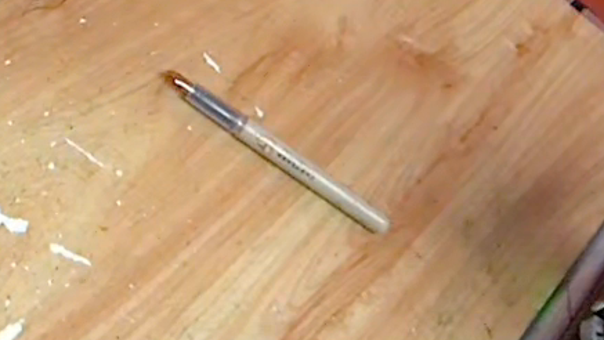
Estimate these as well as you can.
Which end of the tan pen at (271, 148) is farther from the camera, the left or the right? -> The right end.
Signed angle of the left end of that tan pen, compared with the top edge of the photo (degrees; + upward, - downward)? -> 35
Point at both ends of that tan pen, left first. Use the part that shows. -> (166, 75) and (387, 230)
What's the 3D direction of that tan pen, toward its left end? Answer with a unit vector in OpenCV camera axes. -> (-0.81, -0.54, -0.22)
